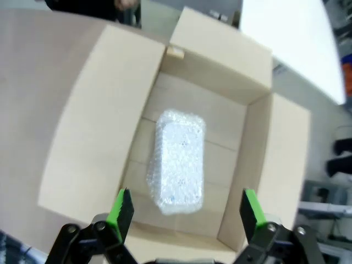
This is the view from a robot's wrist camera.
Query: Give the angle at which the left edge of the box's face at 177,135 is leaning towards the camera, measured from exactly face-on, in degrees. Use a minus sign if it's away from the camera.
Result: 16
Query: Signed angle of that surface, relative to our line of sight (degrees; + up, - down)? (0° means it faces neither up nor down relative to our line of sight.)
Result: 10
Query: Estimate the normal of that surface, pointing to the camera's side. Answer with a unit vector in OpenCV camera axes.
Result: [0.26, -0.18, -0.95]
